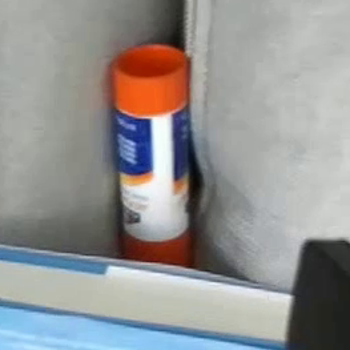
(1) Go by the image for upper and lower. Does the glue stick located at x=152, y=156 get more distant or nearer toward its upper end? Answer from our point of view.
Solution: Nearer
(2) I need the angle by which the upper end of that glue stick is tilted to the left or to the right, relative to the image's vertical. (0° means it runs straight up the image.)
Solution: 3 degrees to the left
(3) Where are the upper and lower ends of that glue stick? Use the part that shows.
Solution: x=147, y=46 and x=157, y=265
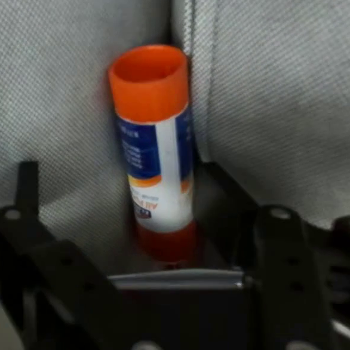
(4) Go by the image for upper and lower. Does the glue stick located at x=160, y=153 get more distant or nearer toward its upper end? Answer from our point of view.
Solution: Nearer
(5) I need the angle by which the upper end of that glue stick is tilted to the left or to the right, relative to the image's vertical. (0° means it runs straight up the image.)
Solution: 4 degrees to the left
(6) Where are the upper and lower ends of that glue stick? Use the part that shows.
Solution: x=152, y=44 and x=169, y=264
